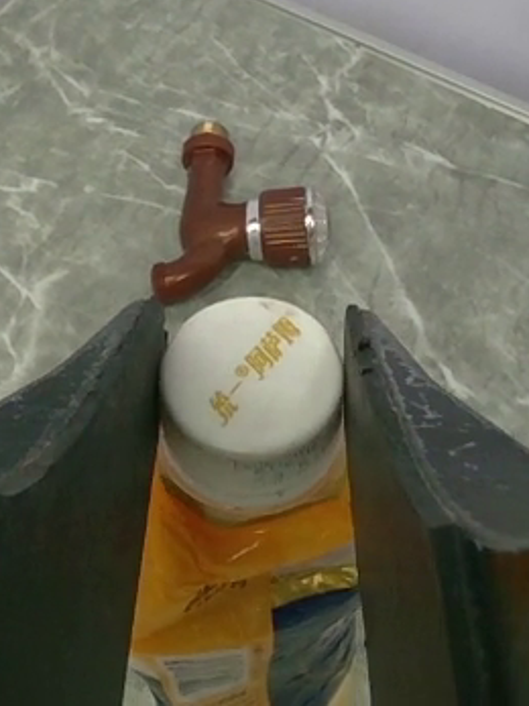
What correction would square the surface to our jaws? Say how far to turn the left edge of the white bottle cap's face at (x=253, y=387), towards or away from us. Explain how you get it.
Normal (right, down, forward): [0.01, -0.41, -0.91]
Line between the fingertips: [1.00, 0.01, -0.03]
Result: turn it 2° away from us

